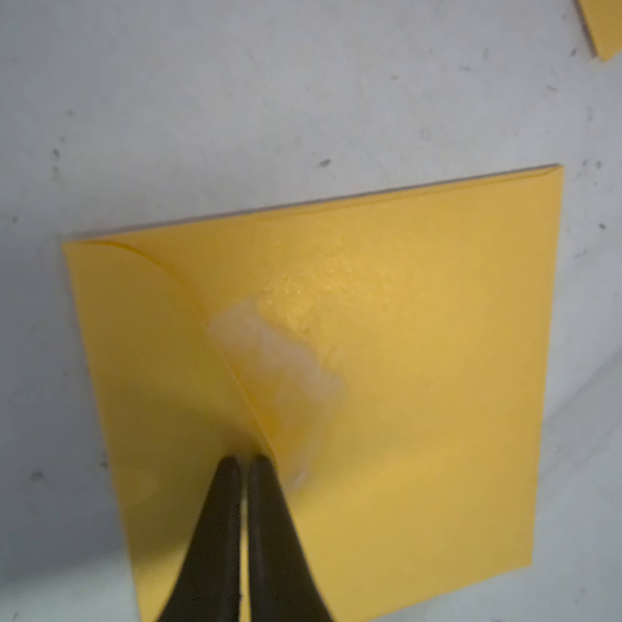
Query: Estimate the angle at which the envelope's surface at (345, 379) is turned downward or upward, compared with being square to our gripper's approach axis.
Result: up by 12°
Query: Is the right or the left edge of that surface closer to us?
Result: left
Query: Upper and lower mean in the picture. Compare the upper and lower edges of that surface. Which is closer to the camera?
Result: upper
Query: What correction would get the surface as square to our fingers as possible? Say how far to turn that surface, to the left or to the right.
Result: turn it left by 11°
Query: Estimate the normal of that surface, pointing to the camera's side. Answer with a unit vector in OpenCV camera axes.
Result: (0.32, 0.39, -0.86)
